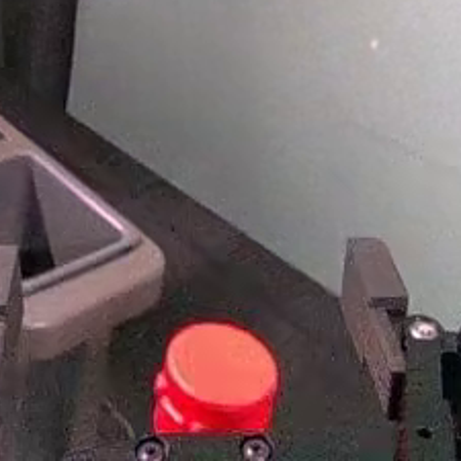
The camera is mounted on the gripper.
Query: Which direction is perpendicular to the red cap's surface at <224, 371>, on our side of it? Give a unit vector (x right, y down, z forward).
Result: x=0.12, y=-0.77, z=-0.63
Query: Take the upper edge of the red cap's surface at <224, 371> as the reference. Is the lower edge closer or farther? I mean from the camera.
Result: closer
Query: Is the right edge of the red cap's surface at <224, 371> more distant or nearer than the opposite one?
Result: more distant
